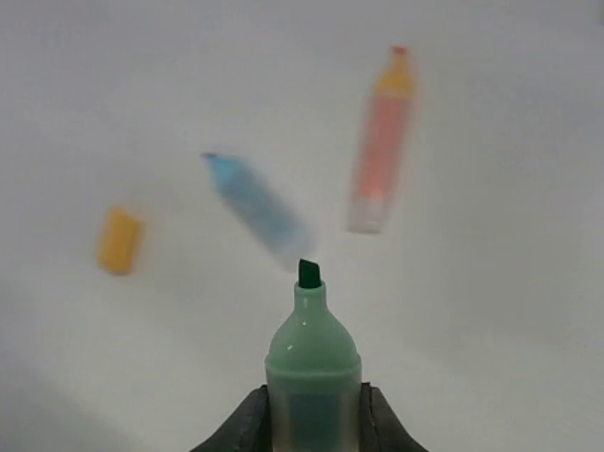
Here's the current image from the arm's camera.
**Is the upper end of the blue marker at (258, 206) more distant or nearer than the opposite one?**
more distant

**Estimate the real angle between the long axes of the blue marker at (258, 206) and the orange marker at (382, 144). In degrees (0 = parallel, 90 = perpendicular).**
57 deg

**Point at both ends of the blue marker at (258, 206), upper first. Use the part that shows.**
(208, 151) and (304, 257)

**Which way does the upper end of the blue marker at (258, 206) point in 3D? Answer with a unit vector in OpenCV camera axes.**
[-0.61, -0.64, 0.47]

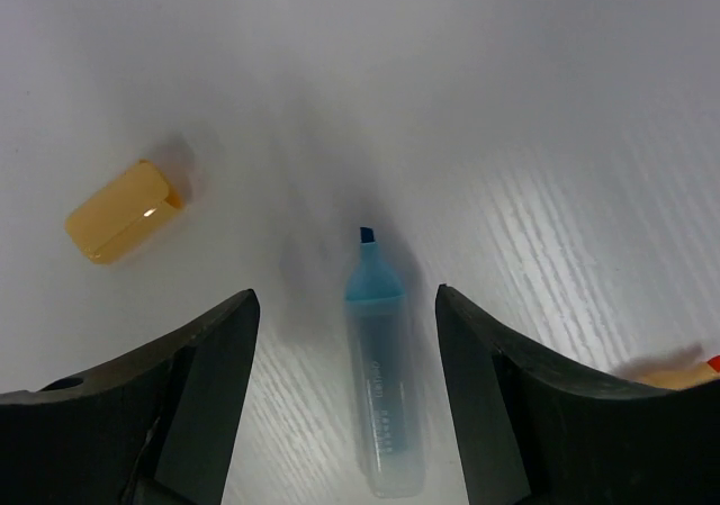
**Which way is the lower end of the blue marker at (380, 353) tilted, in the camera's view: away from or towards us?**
away

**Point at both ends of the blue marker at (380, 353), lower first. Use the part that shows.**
(393, 498) and (368, 227)

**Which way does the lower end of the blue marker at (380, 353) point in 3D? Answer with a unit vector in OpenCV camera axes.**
[0.10, 0.98, 0.15]

